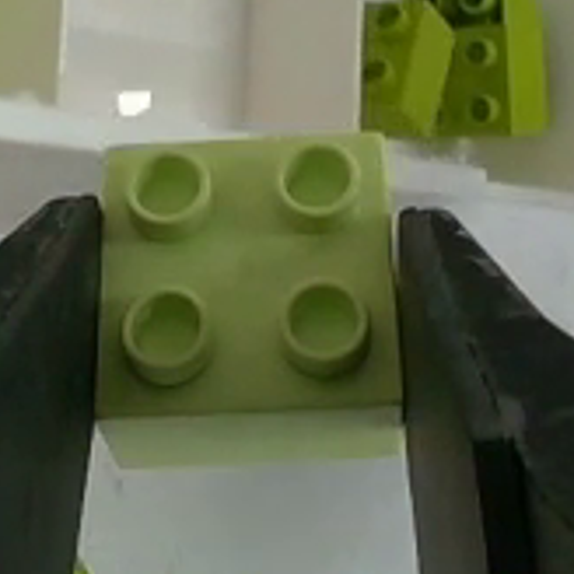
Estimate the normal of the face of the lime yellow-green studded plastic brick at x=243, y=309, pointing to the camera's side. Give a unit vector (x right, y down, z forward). (0.00, -0.38, -0.93)
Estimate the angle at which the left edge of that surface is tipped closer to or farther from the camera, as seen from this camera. 2° farther
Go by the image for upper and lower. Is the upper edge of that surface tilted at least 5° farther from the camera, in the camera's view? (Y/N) Y
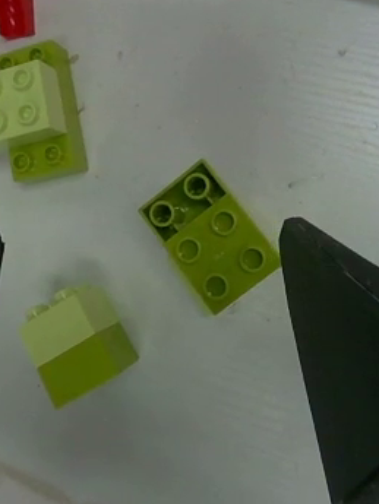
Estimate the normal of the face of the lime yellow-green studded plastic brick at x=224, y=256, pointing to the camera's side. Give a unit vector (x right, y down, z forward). (-0.21, 0.02, -0.98)
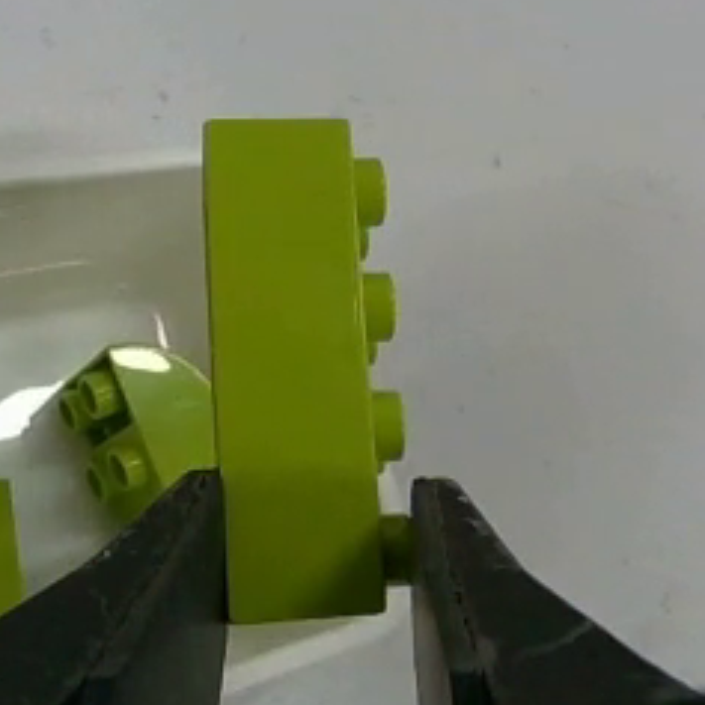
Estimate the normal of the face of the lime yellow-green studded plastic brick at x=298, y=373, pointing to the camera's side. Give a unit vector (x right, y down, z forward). (0.06, -0.18, -0.98)
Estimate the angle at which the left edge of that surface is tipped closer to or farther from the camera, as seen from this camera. 1° closer
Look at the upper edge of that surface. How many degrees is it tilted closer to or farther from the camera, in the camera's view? 9° farther
